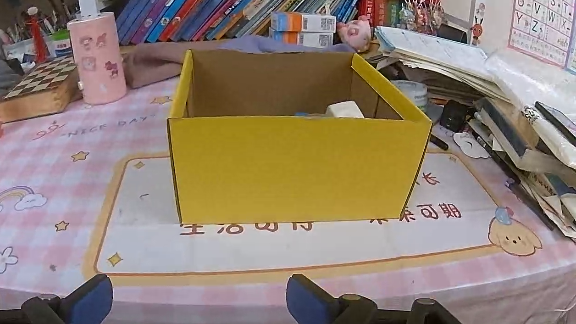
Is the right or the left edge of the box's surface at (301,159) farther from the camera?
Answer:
Right.
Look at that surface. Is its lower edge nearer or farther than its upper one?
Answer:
Farther.
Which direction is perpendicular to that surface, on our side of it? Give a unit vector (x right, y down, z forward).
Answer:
(0.16, 0.57, -0.81)
